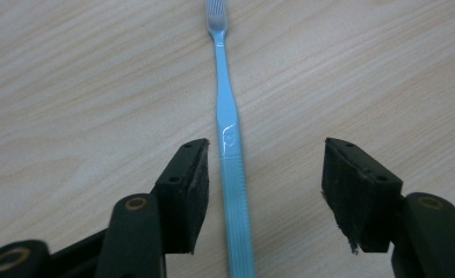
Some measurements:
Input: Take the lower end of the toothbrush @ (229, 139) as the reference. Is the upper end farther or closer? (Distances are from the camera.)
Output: Farther.
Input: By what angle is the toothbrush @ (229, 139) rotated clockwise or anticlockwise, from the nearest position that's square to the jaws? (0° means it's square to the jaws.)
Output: Anticlockwise by 7 degrees.
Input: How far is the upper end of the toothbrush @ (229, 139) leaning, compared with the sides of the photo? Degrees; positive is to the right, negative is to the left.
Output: -5
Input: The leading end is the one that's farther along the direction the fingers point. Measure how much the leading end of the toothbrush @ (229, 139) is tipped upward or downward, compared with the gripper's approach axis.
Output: Upward by 63 degrees.
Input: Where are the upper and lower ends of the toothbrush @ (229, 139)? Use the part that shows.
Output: (216, 0) and (242, 277)
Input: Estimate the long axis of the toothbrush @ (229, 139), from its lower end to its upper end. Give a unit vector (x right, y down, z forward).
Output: (-0.09, -0.98, 0.17)
